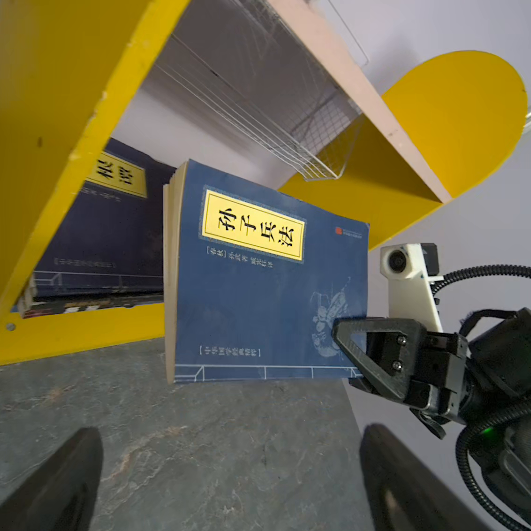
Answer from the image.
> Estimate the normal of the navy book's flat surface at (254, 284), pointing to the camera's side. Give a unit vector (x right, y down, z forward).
x=0.64, y=-0.11, z=-0.76
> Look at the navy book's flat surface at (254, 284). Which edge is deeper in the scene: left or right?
The right edge.
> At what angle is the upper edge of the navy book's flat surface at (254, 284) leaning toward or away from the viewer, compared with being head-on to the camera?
4 deg away from the viewer.
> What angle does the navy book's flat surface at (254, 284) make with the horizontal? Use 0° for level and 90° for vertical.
28 deg.
